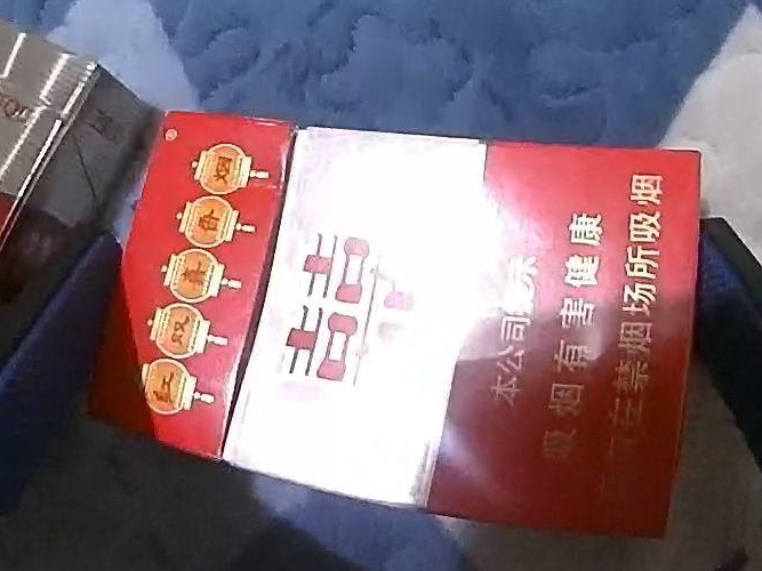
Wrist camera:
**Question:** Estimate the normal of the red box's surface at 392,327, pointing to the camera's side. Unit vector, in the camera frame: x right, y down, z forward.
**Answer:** x=-0.17, y=-0.20, z=-0.96

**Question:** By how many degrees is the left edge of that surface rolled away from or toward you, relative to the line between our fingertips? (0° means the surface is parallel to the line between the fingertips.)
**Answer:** away from me by 10 degrees

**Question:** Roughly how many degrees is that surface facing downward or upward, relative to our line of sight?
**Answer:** upward by 8 degrees

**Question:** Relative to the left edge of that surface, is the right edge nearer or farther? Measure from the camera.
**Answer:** nearer

